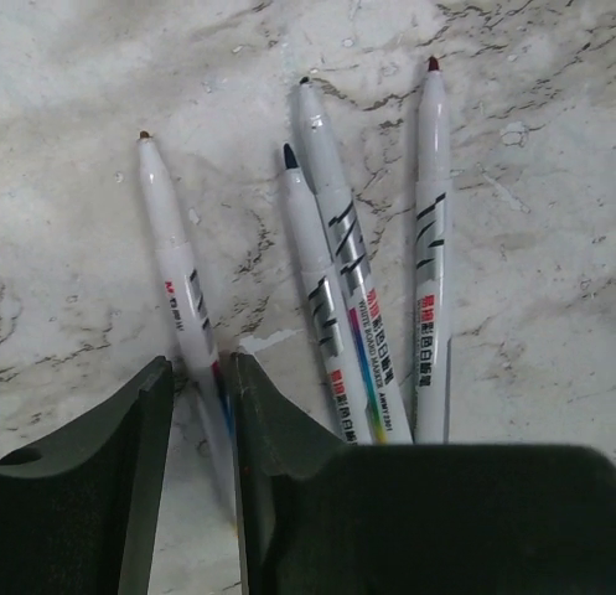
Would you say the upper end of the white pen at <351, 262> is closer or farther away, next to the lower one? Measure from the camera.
Closer.
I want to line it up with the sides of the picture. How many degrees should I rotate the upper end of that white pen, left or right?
Turn it right by 15 degrees.
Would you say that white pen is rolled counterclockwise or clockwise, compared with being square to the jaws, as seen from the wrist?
Counterclockwise.
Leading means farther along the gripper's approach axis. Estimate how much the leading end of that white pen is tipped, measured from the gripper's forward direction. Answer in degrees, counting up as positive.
53
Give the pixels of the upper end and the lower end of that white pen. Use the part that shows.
<302, 79> and <399, 445>
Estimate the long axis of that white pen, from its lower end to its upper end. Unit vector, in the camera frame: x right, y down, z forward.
[-0.27, -0.93, -0.26]
